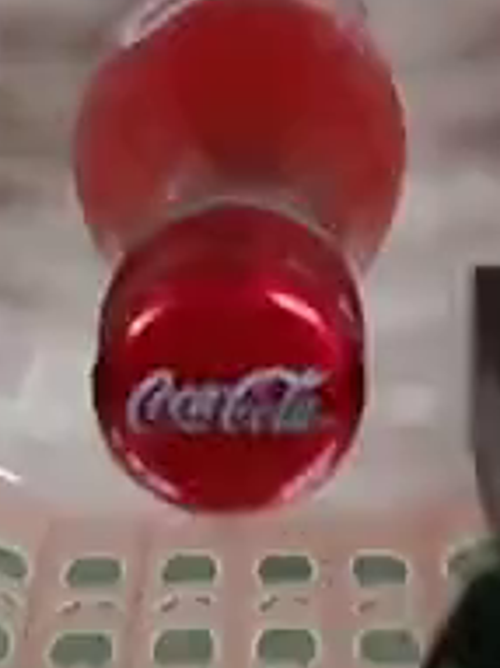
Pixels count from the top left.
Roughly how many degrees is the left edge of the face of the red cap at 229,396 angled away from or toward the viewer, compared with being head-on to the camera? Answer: 3 degrees away from the viewer
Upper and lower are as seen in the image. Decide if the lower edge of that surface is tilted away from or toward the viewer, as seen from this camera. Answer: away from the viewer
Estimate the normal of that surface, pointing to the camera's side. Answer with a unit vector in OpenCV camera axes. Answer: (-0.03, 0.42, -0.91)
